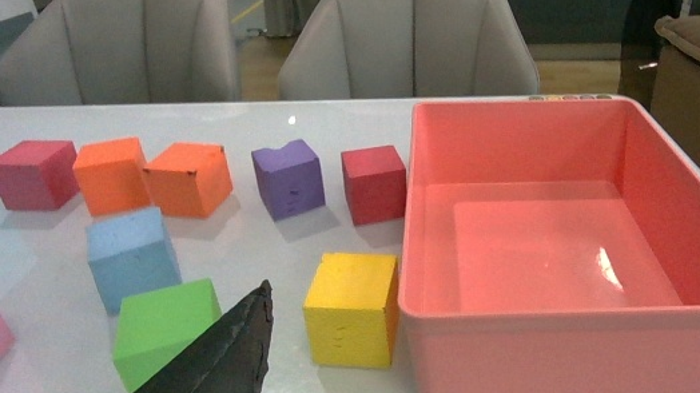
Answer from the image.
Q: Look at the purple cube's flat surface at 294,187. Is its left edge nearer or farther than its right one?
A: nearer
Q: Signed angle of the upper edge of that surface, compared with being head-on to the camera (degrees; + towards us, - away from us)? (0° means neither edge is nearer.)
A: 30
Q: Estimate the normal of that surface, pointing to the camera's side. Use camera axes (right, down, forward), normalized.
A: (0.37, 0.49, -0.79)
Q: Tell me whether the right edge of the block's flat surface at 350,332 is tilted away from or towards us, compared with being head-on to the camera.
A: towards
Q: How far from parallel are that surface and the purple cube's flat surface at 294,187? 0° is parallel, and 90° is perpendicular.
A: 35 degrees
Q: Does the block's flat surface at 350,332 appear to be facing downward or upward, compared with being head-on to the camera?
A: down
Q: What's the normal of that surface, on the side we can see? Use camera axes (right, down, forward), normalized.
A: (-0.23, 0.55, -0.80)
